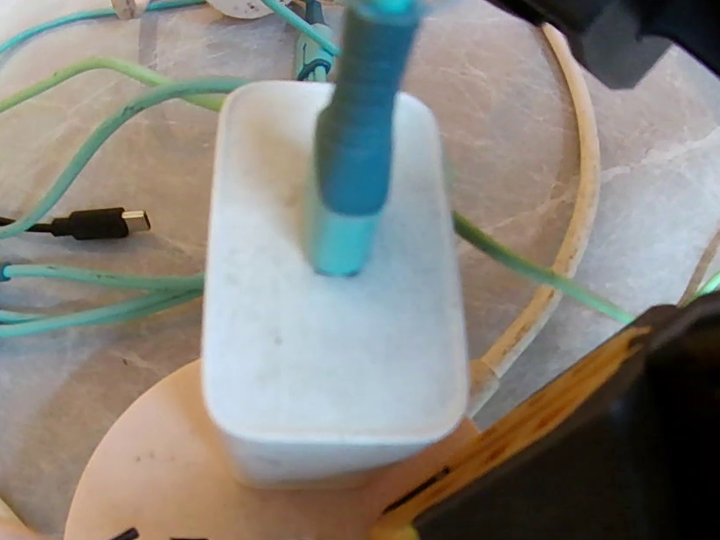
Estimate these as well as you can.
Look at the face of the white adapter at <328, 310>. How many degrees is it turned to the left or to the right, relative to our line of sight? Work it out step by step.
Normal (right, down, forward): x=0.19, y=-0.44, z=-0.88
Result: 9 deg to the right

